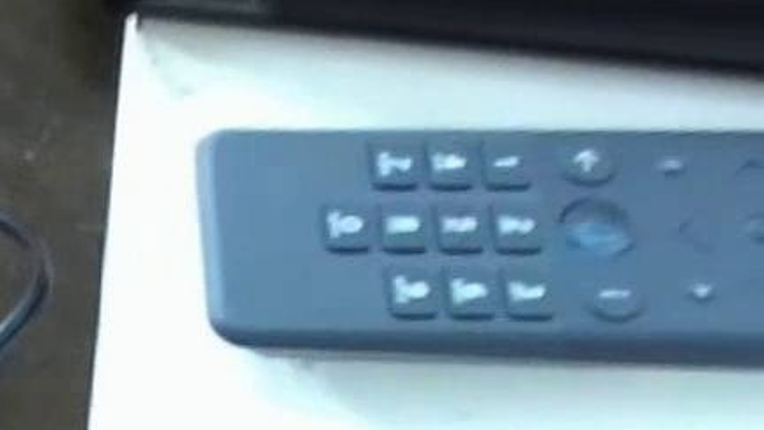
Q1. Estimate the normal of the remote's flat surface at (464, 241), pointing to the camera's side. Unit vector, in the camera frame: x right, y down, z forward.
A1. x=0.33, y=-0.53, z=-0.78

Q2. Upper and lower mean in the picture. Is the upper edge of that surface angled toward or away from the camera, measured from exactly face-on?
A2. Away

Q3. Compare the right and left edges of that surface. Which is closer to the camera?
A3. Left

